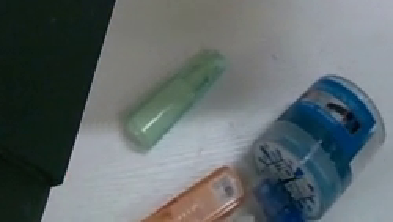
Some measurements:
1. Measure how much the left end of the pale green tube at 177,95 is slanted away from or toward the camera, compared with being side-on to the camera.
toward by 25 degrees
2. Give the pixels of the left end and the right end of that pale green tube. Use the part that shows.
131,139 and 220,53
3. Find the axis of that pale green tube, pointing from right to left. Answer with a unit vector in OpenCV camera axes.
x=-0.65, y=0.63, z=-0.42
